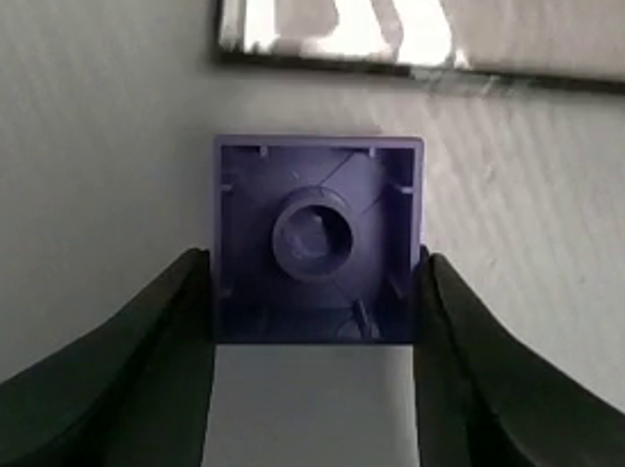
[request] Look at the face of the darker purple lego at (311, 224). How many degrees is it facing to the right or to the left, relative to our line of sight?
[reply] to the right by 3°
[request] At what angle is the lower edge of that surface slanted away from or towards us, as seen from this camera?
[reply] away from us by 6°
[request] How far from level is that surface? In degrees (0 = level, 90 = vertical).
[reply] 2°
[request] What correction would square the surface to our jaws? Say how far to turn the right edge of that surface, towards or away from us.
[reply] turn it towards us by 6°
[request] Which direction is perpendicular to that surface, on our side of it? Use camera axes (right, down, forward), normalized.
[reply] (0.05, 0.12, -0.99)
